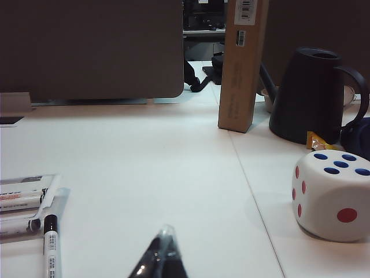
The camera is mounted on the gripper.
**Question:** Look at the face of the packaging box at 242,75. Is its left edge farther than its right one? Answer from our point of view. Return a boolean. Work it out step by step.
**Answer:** Normal (right, down, forward): [-0.44, 0.41, -0.80]
Result: true

